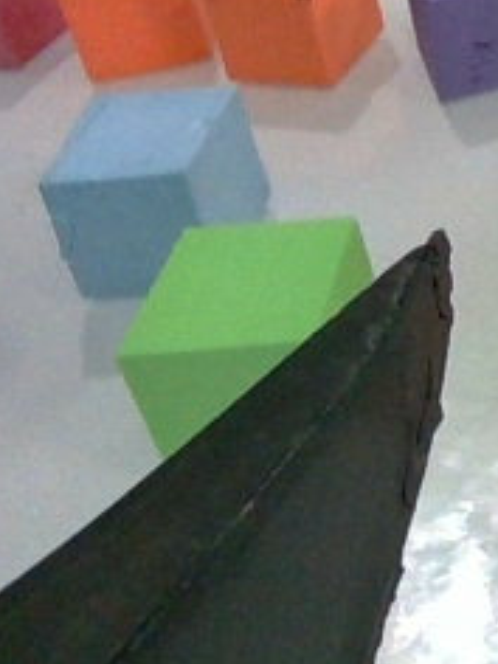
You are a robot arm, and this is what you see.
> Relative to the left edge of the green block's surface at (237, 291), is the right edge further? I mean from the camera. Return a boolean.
False
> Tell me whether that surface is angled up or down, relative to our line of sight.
Up
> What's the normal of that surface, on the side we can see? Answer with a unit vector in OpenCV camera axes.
[-0.30, -0.68, -0.68]
